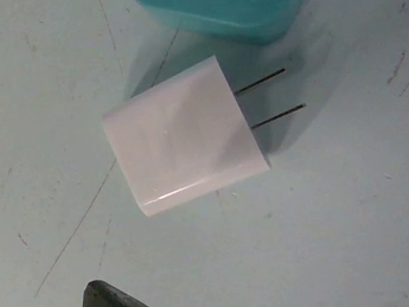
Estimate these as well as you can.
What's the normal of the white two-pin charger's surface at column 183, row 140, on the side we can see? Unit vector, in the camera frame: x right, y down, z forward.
(-0.13, 0.03, -0.99)
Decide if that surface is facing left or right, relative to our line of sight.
left
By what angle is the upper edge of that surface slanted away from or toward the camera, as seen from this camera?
0°
